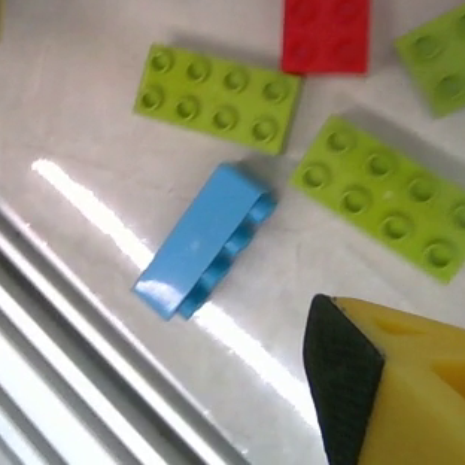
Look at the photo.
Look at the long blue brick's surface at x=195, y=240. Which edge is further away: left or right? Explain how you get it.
Normal (right, down, forward): x=-0.24, y=0.09, z=-0.97
Result: left
